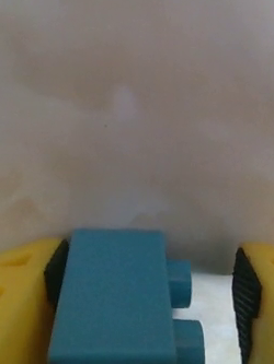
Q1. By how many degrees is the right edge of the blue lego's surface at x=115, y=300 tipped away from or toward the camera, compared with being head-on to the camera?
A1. Toward the camera by 2°.

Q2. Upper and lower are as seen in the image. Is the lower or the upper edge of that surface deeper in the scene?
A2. The upper edge.

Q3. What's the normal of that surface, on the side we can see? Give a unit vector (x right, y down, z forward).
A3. [0.00, -0.86, -0.51]

